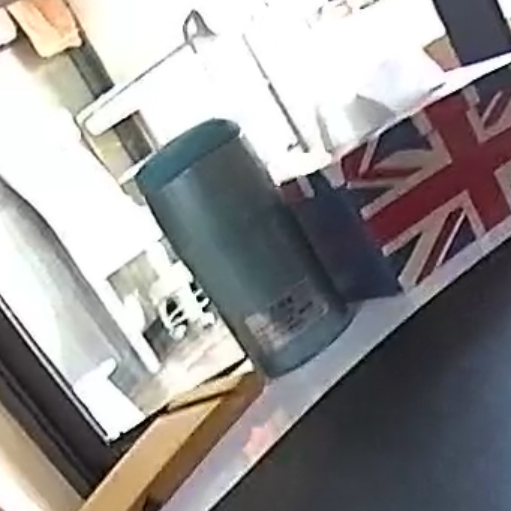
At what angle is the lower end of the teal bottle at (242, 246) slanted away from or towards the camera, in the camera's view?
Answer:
Away by 6°
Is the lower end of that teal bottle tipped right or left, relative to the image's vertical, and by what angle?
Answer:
Right by 33°
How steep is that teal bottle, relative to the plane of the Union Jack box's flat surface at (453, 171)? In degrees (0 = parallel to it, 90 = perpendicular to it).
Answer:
3°
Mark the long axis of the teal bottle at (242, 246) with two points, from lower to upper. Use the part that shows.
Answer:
(315, 355) and (172, 138)
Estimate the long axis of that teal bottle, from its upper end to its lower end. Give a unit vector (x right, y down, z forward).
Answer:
[0.56, 0.82, 0.12]
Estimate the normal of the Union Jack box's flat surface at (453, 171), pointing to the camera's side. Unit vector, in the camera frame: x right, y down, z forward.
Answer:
[0.41, -0.10, -0.91]
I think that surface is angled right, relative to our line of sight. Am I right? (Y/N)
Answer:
Y
